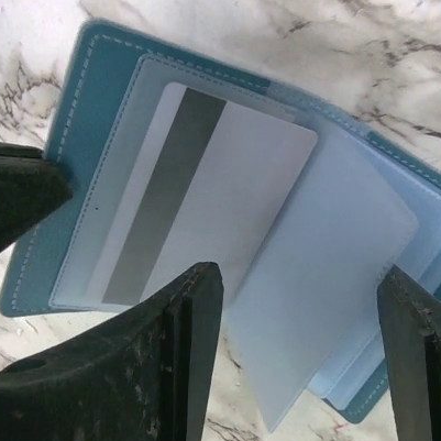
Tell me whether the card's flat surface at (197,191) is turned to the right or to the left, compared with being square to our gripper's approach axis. To the right.
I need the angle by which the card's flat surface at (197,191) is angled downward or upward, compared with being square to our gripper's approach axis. Upward by 8 deg.
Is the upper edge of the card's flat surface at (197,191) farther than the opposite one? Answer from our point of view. No.
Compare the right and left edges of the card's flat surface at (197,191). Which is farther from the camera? The right edge.
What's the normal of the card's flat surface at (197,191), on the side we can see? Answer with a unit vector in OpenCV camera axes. (0.35, 0.59, -0.73)
